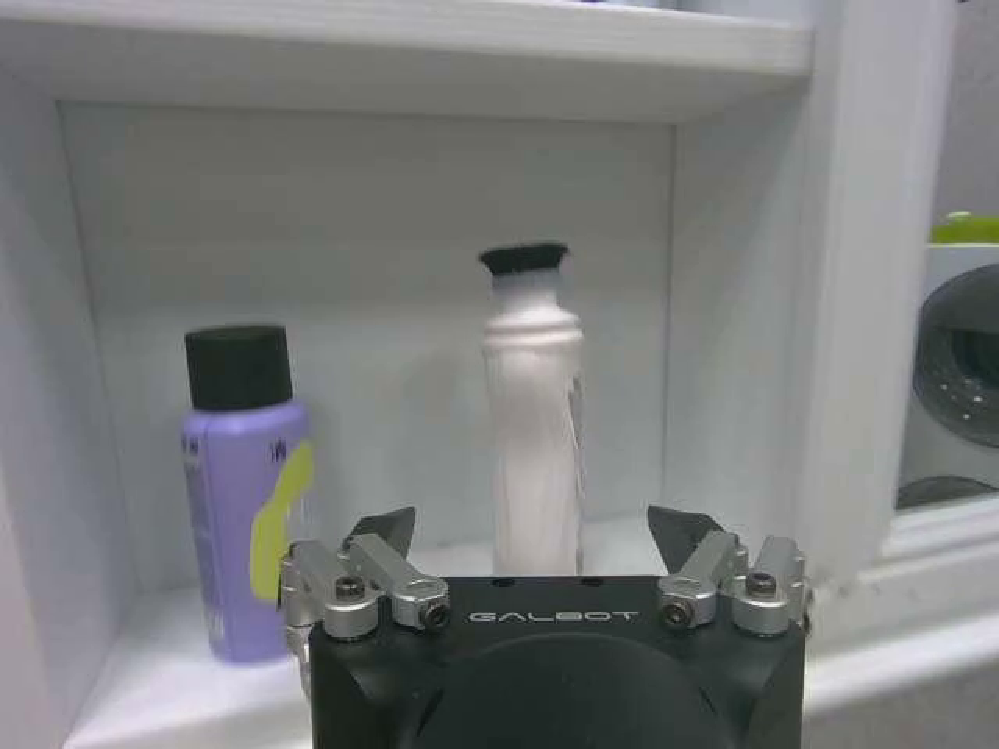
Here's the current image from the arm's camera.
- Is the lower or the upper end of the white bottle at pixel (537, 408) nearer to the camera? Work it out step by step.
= Ends: upper (530, 244); lower (544, 575)
Axis, lower to upper (right, down, forward): x=-0.05, y=-0.99, z=-0.16
Result: upper
